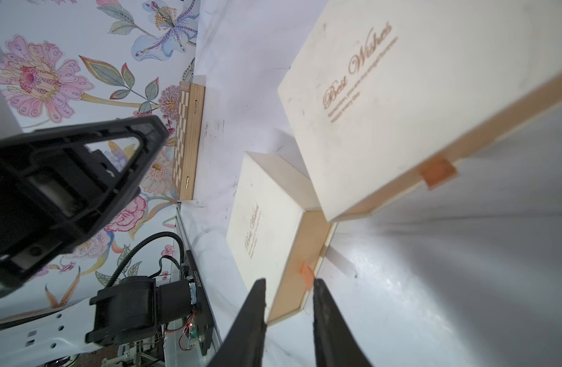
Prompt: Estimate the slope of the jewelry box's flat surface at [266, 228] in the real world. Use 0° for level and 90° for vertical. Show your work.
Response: Normal (right, down, forward): (-0.82, -0.05, -0.58)
Up: (-0.82, -0.02, -0.57)
Result: 2°

